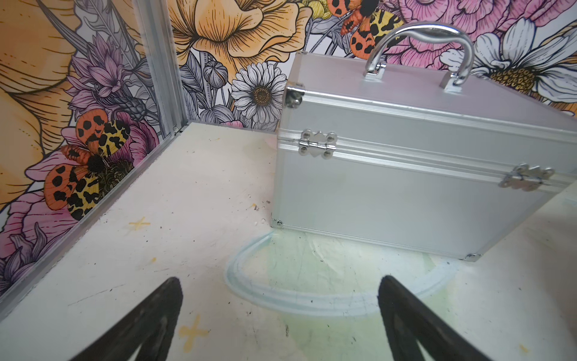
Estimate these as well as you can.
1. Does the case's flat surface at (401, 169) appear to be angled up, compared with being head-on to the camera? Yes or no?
No
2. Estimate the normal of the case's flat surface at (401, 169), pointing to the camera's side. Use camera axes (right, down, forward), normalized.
(-0.09, 0.63, -0.77)
